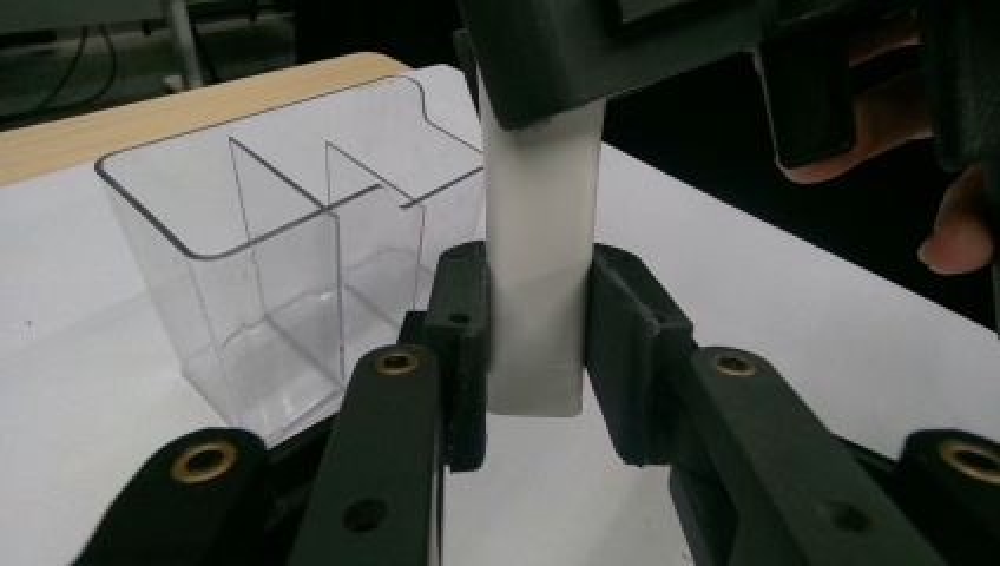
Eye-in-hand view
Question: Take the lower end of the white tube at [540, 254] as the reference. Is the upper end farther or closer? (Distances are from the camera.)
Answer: Closer.

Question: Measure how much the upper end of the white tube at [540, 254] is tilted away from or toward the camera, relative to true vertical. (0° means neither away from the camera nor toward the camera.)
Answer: Away by 23°.

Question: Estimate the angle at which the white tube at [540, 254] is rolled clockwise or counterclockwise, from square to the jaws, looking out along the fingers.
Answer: 0°.

